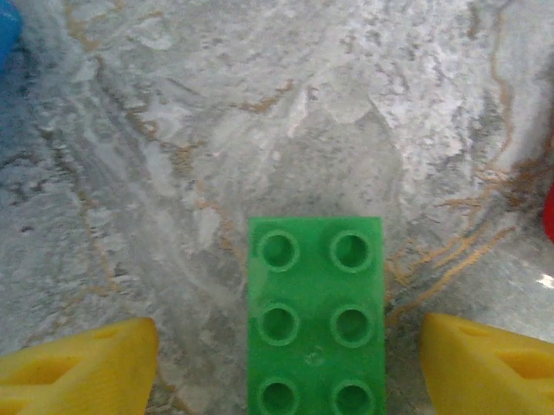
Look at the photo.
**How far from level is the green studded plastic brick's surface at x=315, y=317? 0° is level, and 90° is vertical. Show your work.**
Normal (right, down, forward): x=-0.06, y=-0.08, z=-1.00
Up: x=-0.09, y=-0.07, z=-0.99
Result: 2 degrees

